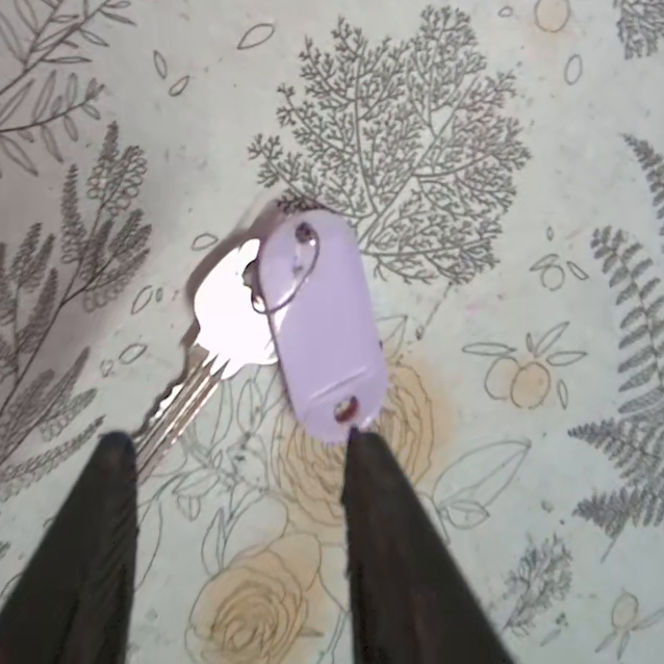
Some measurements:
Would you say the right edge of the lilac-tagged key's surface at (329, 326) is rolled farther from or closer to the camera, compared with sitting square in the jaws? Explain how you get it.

Normal (right, down, forward): x=0.33, y=0.38, z=-0.86
Line between the fingertips: x=0.99, y=-0.03, z=0.13
Result: farther from the camera

